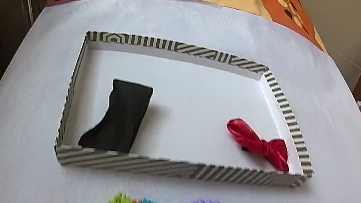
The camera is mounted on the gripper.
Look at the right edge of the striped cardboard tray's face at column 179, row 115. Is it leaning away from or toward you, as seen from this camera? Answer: Away
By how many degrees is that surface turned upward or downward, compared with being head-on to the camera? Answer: 43° up
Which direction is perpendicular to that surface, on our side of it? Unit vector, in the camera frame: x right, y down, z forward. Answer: (0.30, -0.69, -0.66)
